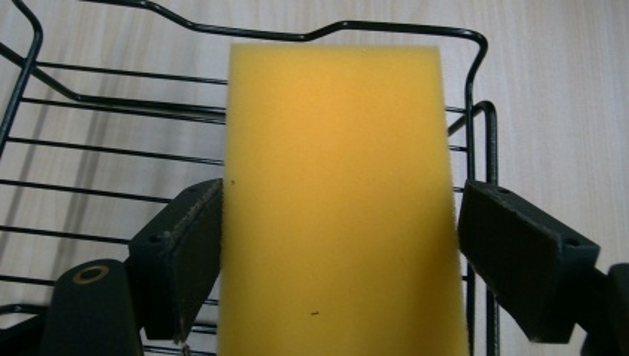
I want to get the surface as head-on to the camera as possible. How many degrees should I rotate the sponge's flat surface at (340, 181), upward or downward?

turn it 11 degrees down

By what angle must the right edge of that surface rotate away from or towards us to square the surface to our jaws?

0 degrees

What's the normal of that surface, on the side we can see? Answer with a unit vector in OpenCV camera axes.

[0.01, -0.20, -0.98]

